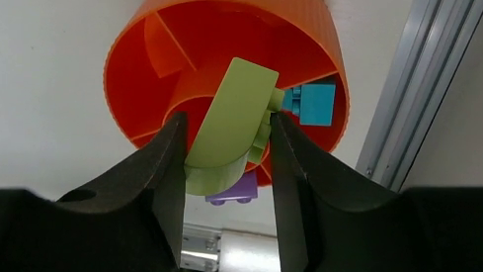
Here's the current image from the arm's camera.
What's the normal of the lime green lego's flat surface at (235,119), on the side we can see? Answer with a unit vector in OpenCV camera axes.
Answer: (0.14, -0.46, -0.88)
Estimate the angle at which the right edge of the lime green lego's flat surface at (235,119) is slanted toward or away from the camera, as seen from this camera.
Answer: 8° away.
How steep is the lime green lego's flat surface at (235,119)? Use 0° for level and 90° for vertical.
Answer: 74°.
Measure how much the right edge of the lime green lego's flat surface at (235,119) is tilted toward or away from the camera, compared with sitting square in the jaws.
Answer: 7° away.
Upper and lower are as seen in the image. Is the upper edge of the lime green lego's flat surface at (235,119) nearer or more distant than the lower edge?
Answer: More distant.
